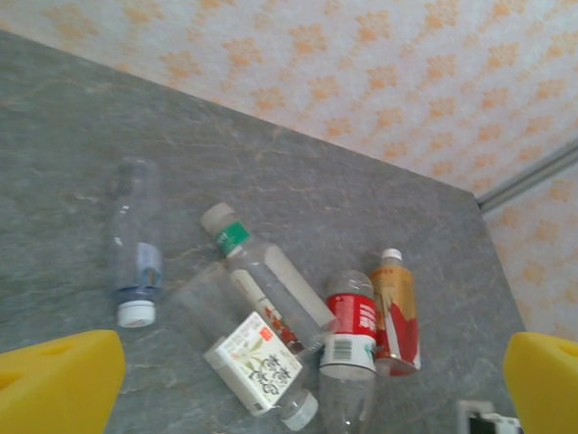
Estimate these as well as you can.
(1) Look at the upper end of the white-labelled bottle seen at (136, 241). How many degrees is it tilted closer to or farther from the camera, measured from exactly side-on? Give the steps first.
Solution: Ends: upper (134, 158); lower (140, 326)
Axis, lower to upper (right, down, forward): (-0.19, -0.91, 0.37)
Result: farther from the camera by 22°
